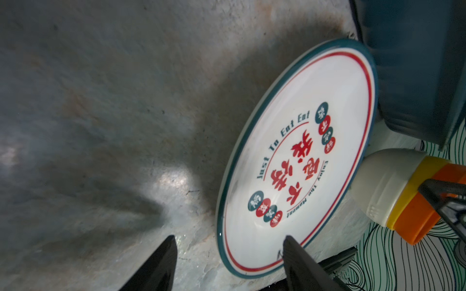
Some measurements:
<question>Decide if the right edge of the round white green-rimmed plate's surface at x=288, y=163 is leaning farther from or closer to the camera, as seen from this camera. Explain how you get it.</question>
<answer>Normal (right, down, forward): [0.54, 0.34, -0.77]
Result: Farther.</answer>
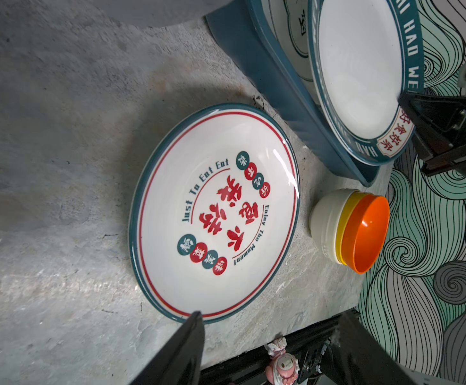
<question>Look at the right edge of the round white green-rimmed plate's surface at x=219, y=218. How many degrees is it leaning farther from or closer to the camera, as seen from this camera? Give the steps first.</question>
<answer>Normal (right, down, forward): [0.60, 0.16, -0.78]
Result: 35° farther.</answer>
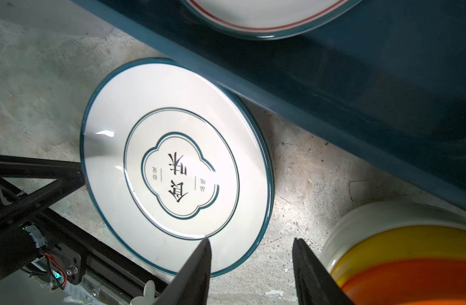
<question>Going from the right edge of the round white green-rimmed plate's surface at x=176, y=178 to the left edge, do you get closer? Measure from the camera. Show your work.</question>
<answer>Normal (right, down, forward): [-0.31, 0.24, -0.92]
Result: No.</answer>
